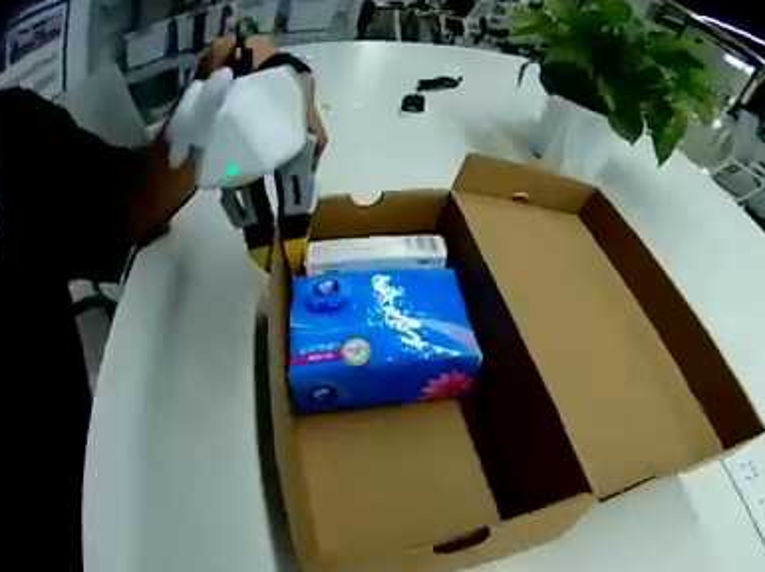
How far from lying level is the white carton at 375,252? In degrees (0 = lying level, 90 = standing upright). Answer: 0 degrees
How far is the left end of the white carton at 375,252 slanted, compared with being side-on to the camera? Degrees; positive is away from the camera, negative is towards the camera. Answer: -6
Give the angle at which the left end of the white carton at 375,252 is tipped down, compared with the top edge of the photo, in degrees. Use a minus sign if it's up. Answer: 4
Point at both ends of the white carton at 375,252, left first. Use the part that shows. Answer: 304,258 and 446,249
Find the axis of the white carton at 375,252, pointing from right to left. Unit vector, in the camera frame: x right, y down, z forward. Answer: x=-0.99, y=0.05, z=-0.12
